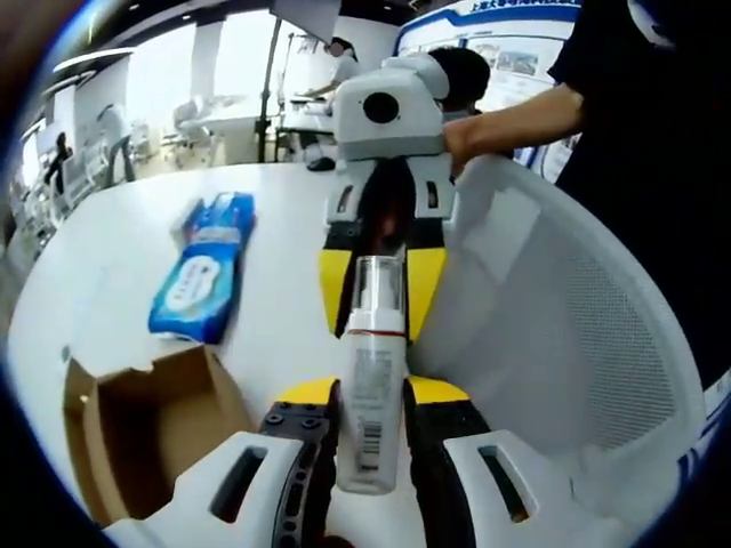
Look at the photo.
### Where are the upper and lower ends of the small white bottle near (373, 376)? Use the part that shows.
(382, 256) and (363, 493)

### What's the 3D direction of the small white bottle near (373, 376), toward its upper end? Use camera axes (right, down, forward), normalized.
x=0.09, y=-0.90, z=0.42

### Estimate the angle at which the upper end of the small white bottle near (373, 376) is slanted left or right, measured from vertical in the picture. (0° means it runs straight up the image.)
right by 4 degrees

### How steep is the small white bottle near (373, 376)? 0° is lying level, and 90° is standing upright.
22 degrees

